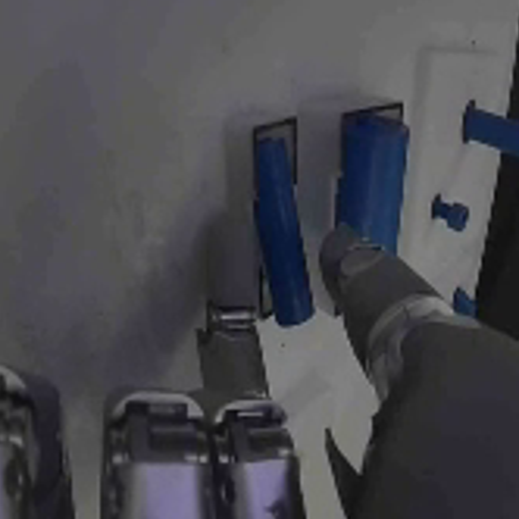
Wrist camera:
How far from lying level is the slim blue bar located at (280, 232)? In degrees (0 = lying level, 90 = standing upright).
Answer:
12 degrees
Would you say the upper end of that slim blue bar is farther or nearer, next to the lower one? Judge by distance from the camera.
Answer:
nearer
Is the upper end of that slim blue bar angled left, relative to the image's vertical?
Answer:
yep
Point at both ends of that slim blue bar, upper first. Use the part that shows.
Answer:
(266, 137) and (294, 325)
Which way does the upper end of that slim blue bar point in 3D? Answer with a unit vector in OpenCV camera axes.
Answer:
x=-0.20, y=-0.95, z=-0.25
